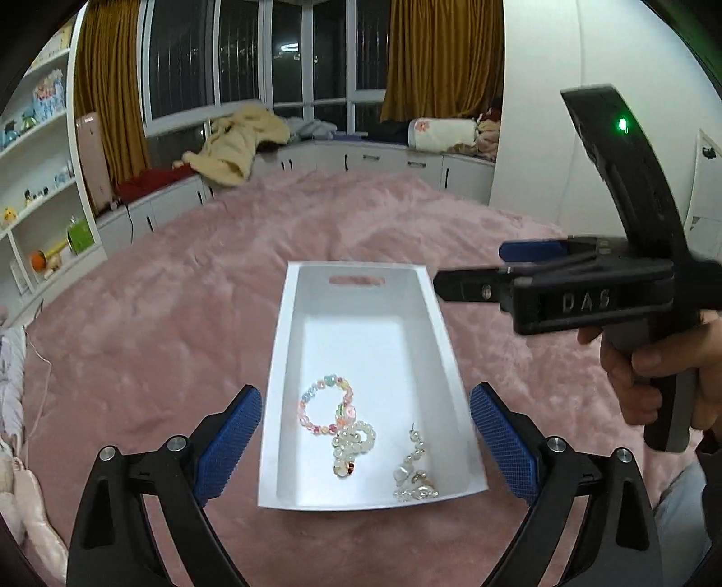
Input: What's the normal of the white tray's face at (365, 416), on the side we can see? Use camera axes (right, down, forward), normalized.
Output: x=0.07, y=-0.74, z=-0.67
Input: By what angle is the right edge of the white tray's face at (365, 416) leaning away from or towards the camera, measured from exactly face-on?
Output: 5° away
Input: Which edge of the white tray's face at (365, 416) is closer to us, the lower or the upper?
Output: Lower
